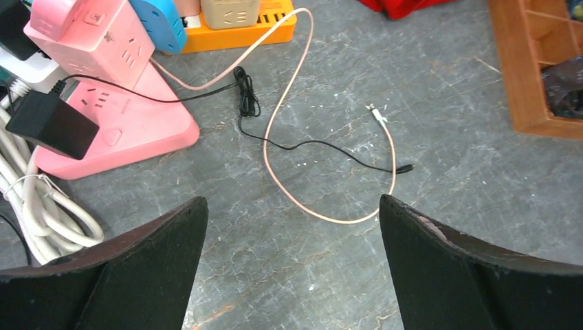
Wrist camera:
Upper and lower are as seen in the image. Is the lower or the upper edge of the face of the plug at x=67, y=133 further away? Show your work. Normal (right, down, forward): [0.95, 0.29, -0.08]
Result: Lower.
